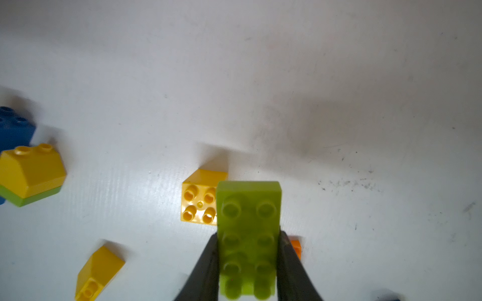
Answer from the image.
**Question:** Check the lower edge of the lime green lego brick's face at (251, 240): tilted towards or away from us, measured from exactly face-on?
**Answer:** away

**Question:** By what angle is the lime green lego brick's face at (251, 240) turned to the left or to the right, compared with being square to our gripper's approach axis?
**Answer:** right by 3 degrees

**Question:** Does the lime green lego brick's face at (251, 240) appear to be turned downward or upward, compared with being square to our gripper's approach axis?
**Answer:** up

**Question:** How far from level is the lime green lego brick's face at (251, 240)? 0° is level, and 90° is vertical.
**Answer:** 3 degrees

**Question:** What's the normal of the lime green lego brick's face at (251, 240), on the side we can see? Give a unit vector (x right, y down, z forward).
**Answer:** x=0.03, y=0.15, z=-0.99

